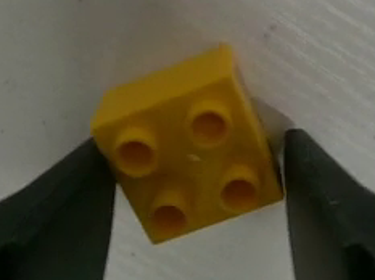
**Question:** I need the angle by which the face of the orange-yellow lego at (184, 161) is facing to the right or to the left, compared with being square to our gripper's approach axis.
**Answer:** 1 deg right

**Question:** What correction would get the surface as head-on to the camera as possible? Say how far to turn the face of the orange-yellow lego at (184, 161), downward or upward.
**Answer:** turn it 30 deg up

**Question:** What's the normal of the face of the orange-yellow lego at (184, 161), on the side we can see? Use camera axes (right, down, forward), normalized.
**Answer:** x=-0.04, y=0.47, z=-0.88

